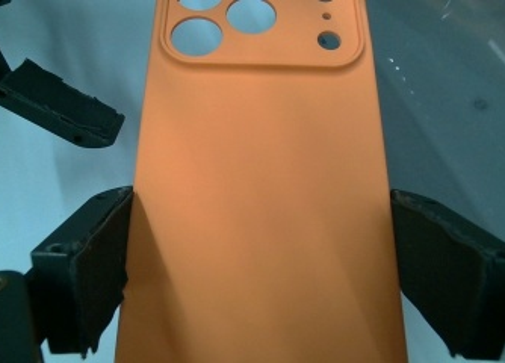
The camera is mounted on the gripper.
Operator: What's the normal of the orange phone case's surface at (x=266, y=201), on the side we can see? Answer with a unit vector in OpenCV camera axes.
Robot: (0.07, -0.25, -0.97)
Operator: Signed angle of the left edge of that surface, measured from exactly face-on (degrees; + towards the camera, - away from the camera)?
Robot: 6
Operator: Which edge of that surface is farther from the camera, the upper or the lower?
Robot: upper
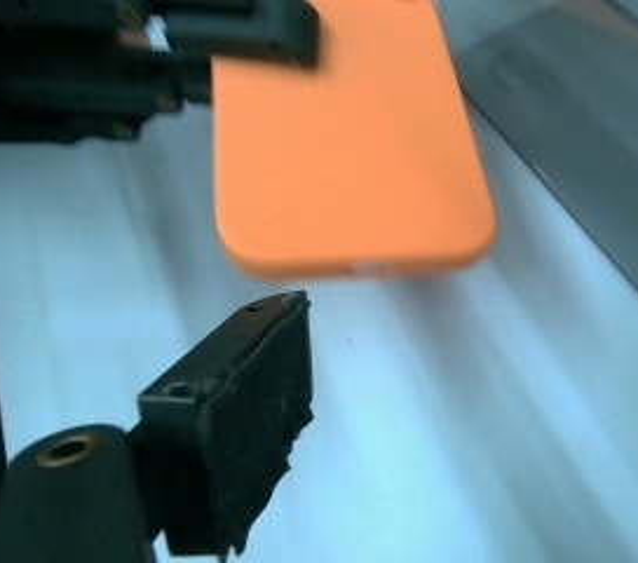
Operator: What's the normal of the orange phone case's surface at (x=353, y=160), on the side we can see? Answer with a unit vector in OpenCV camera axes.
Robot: (-0.13, -0.38, -0.92)
